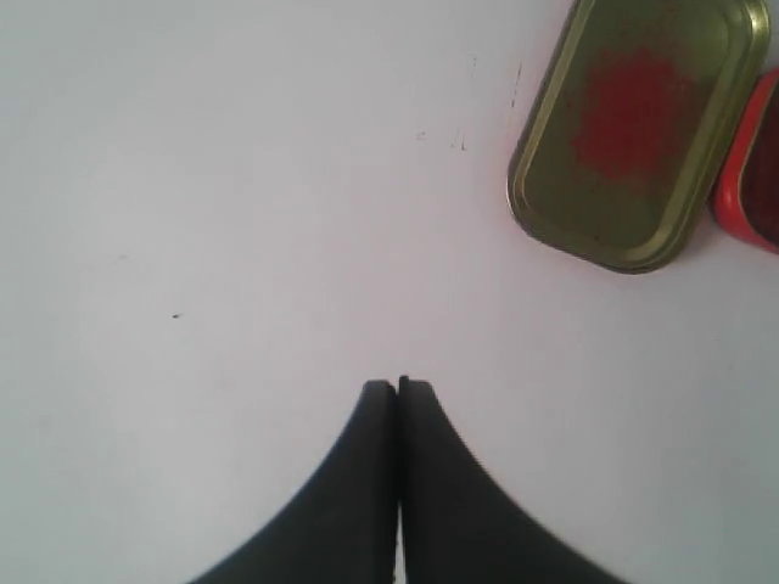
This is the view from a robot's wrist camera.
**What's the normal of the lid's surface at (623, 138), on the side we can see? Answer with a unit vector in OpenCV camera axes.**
x=0.07, y=0.12, z=-0.99

